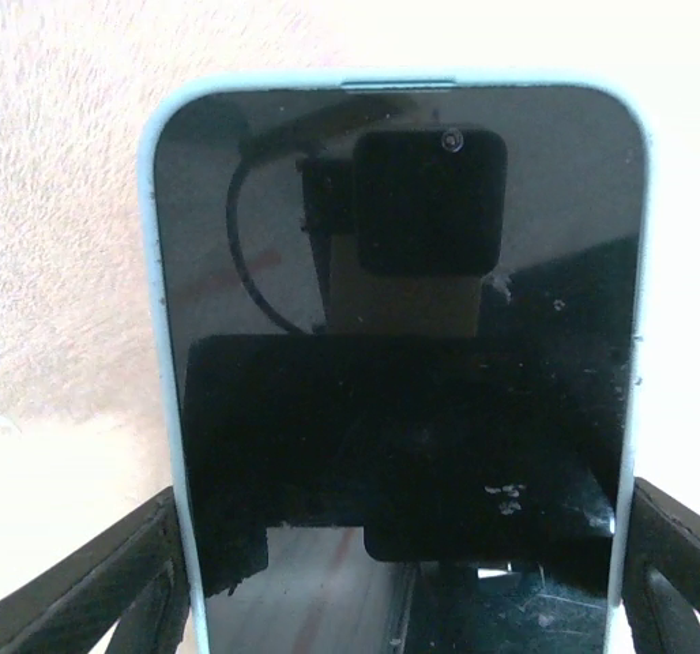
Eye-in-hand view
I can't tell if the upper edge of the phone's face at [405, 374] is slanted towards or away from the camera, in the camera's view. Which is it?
towards the camera
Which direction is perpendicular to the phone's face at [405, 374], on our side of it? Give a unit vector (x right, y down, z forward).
x=-0.08, y=0.21, z=-0.97
